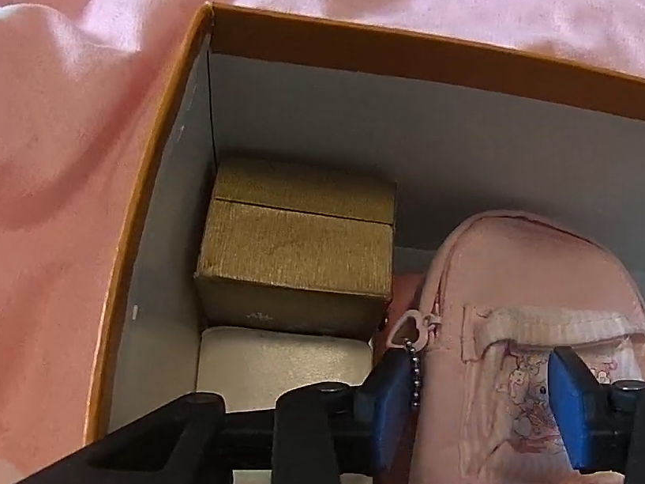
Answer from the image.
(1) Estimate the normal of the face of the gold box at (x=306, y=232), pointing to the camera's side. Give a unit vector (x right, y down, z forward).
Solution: x=0.12, y=-0.43, z=-0.89
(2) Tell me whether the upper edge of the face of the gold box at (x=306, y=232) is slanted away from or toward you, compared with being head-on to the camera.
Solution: away
